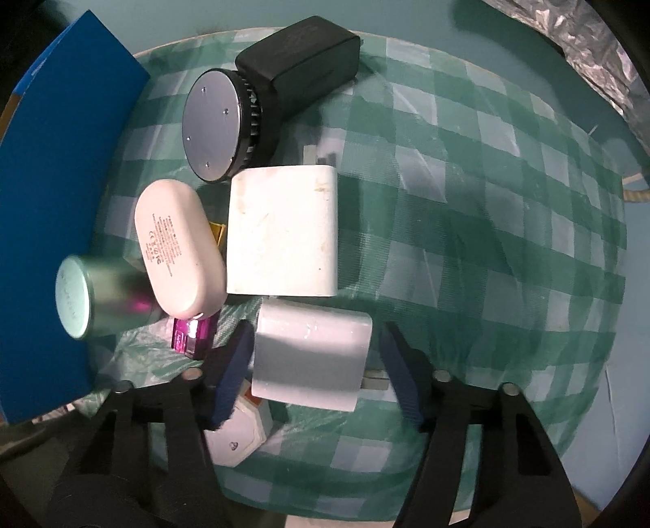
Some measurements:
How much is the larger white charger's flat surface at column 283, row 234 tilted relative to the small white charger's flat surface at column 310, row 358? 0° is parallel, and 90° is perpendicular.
1 deg

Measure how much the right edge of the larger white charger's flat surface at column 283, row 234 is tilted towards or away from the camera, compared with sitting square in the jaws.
towards the camera by 4 deg

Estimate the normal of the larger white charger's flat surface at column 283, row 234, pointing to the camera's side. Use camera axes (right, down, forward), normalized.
x=-0.02, y=0.00, z=-1.00

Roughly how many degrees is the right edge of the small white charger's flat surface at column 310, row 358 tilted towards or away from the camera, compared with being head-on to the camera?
towards the camera by 4 deg

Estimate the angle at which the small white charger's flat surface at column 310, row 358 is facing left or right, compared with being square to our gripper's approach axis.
left by 3 deg

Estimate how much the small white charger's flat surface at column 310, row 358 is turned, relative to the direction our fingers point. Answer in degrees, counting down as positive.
-16

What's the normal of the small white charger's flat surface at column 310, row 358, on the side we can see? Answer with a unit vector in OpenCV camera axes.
x=-0.01, y=-0.02, z=-1.00

